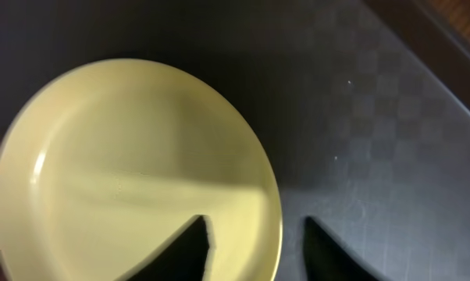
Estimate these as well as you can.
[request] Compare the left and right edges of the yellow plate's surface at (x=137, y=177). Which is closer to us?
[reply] Right
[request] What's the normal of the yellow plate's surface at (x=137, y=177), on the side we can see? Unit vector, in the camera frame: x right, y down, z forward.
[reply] x=-0.22, y=0.04, z=-0.98
